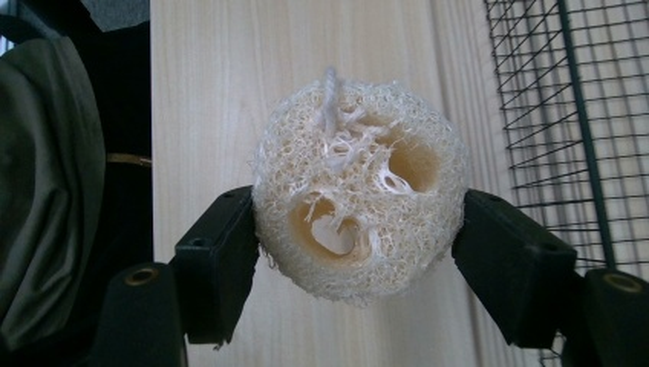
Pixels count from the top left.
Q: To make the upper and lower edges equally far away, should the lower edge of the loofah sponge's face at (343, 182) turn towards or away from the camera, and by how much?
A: turn it towards the camera by 5 deg
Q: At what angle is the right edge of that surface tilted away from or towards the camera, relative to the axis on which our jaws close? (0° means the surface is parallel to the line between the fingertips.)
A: towards the camera by 2 deg
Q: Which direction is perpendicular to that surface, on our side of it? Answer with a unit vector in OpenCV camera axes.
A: (-0.03, 0.10, -0.99)
